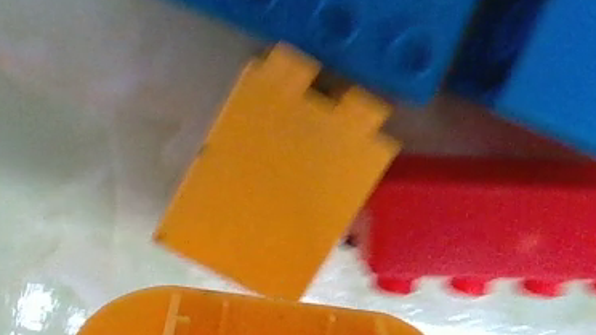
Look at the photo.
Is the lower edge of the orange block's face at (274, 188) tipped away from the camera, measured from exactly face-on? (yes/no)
Yes

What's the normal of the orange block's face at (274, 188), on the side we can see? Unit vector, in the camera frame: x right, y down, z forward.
(0.09, 0.19, -0.98)

